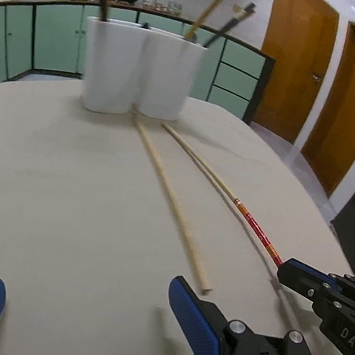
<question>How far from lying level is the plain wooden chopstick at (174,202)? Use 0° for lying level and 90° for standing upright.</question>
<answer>0 degrees.</answer>
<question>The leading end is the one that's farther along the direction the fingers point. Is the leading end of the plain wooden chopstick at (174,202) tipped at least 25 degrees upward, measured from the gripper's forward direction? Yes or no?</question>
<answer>Yes.</answer>
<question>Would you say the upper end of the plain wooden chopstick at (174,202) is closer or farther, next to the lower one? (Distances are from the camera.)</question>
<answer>Farther.</answer>
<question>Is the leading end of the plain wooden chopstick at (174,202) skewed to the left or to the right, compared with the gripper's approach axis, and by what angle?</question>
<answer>To the left by 5 degrees.</answer>
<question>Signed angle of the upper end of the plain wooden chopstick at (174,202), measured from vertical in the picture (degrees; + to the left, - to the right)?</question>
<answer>22</answer>
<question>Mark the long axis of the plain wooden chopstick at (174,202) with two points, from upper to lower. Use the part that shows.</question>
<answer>(132,114) and (206,294)</answer>
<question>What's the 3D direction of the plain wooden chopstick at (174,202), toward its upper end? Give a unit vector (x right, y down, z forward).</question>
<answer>[-0.33, -0.66, 0.67]</answer>
